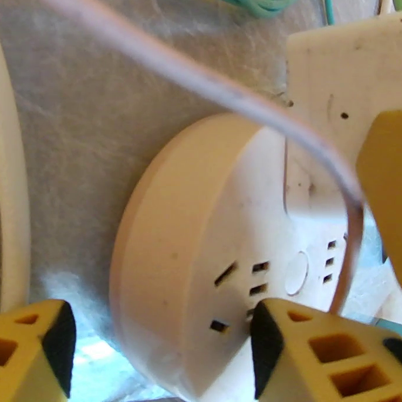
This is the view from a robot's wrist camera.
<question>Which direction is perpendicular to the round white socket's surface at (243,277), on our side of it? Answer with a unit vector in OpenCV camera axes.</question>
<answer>[0.68, 0.17, -0.71]</answer>
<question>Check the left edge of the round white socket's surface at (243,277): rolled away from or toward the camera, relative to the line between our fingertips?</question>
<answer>toward the camera</answer>
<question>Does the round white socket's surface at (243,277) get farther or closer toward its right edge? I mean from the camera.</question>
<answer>farther</answer>
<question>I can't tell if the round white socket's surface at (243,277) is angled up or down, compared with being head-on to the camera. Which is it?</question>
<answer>down</answer>
